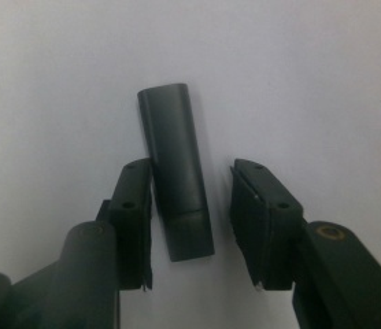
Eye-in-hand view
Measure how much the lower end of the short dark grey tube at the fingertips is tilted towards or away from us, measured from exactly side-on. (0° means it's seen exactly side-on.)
0°

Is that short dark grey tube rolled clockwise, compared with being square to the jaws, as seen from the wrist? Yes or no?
no

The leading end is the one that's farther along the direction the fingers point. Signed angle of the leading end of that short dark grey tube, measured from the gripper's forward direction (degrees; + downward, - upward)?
-70

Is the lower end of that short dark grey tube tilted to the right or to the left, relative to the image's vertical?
right

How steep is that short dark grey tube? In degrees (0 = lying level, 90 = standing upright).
2°

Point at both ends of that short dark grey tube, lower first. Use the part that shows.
[191, 258] and [163, 85]

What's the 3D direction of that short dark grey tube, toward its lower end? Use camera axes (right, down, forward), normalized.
x=0.16, y=0.99, z=-0.02

